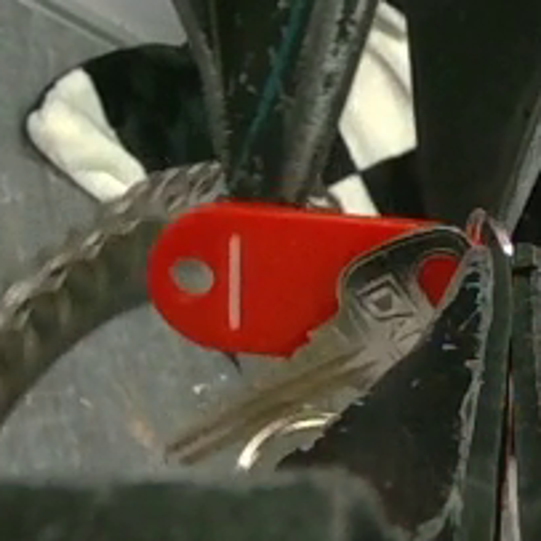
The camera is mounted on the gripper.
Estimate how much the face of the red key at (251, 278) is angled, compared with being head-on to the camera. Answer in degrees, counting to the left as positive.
17
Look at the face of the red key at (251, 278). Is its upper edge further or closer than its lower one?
closer
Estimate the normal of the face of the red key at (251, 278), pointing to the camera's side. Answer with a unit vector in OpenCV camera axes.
x=-0.26, y=0.28, z=-0.92
